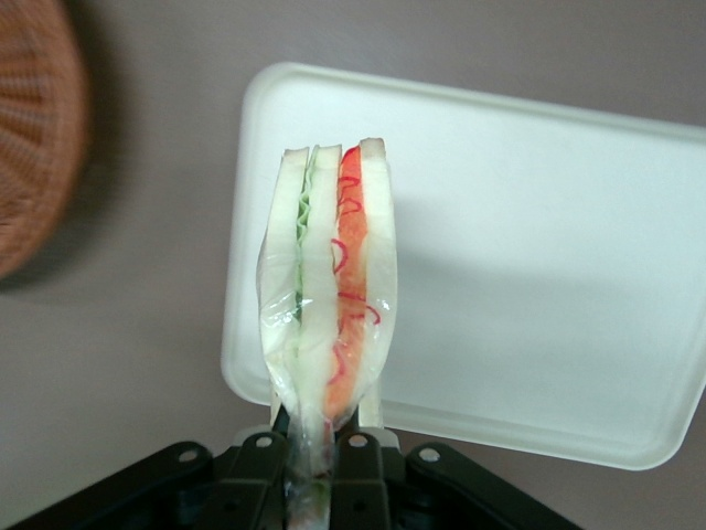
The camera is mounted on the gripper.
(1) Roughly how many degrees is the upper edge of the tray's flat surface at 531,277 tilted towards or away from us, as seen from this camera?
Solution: towards us by 16°
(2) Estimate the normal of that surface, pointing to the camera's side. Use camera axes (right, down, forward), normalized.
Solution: (-0.07, 0.23, -0.97)
